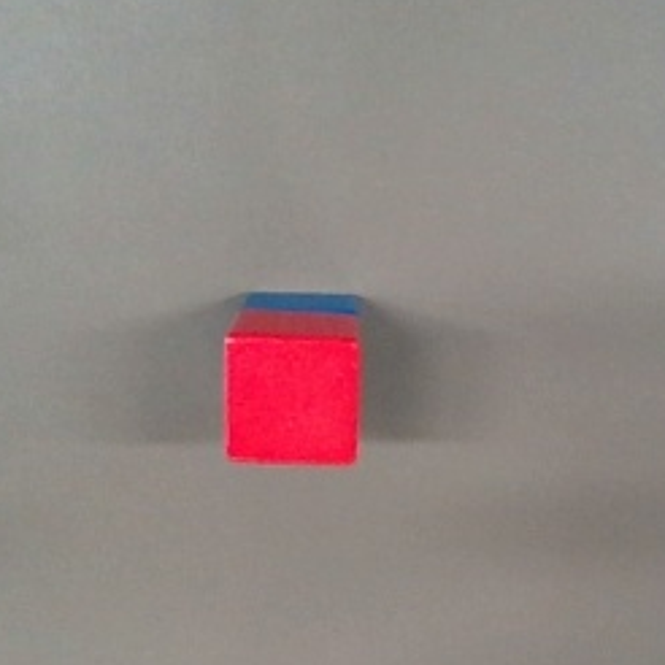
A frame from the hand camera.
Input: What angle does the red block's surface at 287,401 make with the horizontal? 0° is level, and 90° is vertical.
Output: 1°.
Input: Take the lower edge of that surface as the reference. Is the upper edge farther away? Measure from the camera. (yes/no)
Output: No.
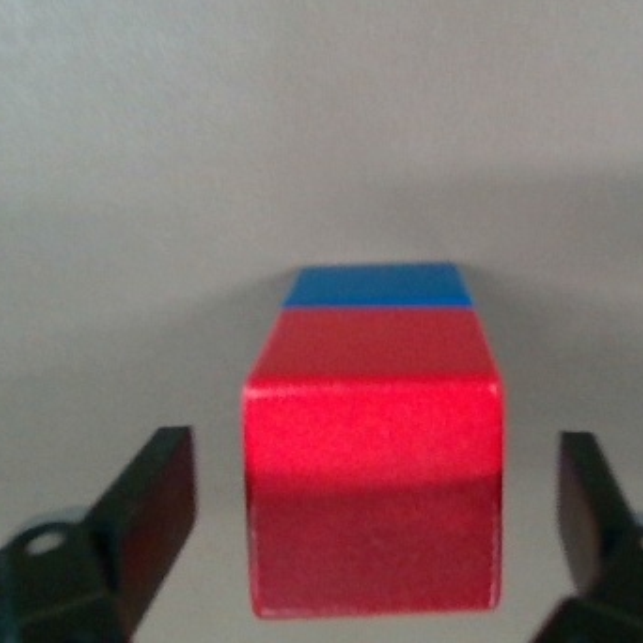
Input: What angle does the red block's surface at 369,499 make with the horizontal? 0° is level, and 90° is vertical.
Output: 4°.
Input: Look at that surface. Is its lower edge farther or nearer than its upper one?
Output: Farther.
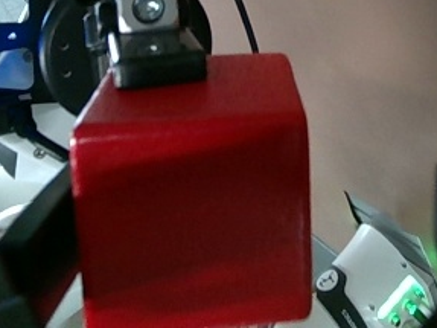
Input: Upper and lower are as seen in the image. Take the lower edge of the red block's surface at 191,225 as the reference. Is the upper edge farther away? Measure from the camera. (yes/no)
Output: No.
